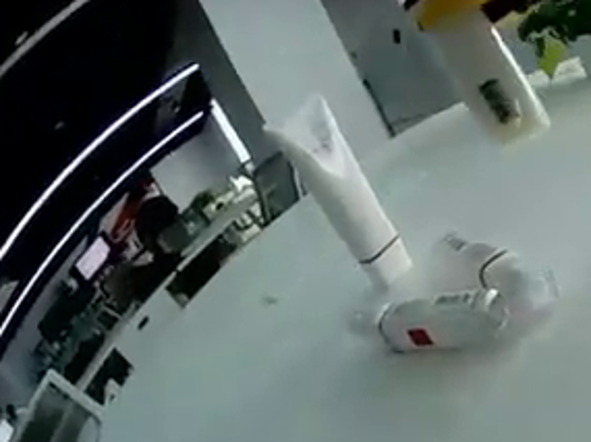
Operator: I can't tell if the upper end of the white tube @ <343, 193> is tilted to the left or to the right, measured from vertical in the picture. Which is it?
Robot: left
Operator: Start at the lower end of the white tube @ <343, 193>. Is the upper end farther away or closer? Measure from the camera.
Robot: closer
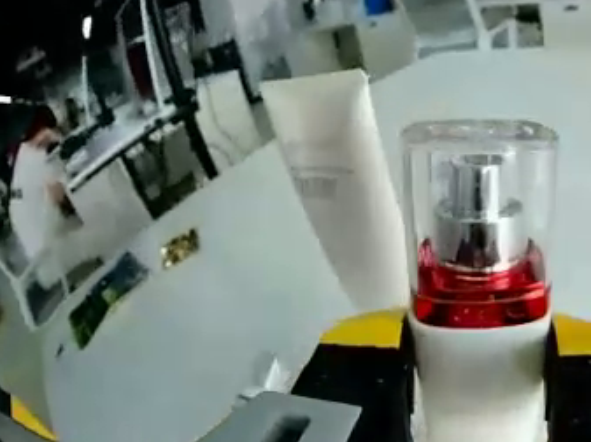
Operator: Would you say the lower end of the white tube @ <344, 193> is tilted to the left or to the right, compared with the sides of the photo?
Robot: right
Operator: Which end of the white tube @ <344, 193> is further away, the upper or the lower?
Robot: lower
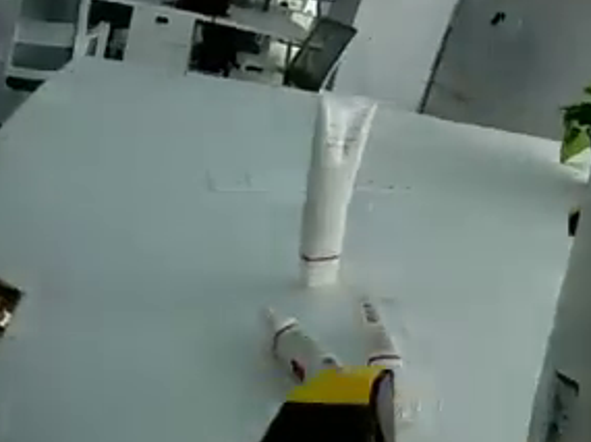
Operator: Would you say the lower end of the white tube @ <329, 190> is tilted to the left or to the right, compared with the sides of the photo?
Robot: left
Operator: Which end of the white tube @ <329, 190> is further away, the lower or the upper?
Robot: lower
